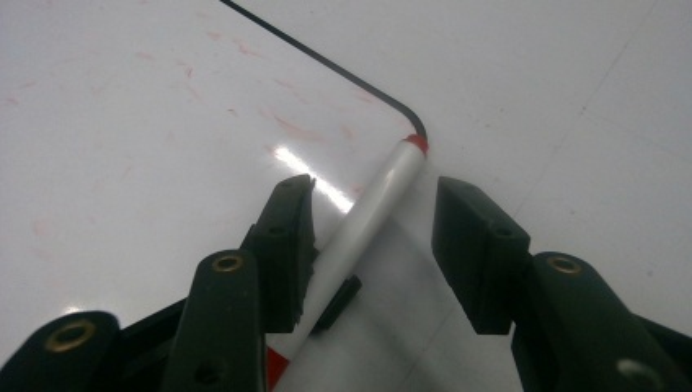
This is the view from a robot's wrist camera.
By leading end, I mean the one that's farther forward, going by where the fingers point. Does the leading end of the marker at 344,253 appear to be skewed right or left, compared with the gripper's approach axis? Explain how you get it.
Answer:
Ends: upper 418,134; lower 263,384
Axis, lower to upper (right, down, forward): x=0.50, y=-0.74, z=0.45
Fingers: x=-0.01, y=-0.31, z=0.95
Result: right
